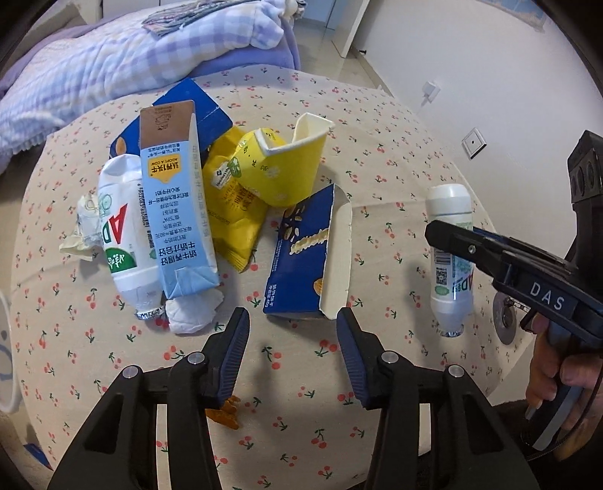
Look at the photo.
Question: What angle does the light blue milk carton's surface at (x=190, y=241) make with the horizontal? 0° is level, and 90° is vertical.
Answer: 36 degrees

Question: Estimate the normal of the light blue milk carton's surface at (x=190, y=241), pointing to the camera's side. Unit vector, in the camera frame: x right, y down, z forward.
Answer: [0.56, 0.10, -0.82]

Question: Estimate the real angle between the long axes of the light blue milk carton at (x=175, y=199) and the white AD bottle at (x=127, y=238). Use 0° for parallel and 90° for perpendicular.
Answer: 6 degrees

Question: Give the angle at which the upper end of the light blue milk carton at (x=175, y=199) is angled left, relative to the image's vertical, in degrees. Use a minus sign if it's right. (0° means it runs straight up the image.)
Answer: 7

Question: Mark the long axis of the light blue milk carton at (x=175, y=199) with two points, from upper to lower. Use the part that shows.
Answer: (x=169, y=102) and (x=194, y=296)

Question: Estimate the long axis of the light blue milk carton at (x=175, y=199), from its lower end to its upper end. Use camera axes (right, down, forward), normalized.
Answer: [-0.12, -0.98, -0.18]

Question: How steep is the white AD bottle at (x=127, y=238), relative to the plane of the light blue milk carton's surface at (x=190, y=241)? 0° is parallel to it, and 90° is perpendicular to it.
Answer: 7 degrees

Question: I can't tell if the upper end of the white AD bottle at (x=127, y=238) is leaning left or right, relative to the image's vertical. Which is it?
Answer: left

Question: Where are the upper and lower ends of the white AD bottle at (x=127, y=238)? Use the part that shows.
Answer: (x=118, y=154) and (x=150, y=320)

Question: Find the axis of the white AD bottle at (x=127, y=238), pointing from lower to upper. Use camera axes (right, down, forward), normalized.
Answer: [-0.20, -0.97, -0.10]

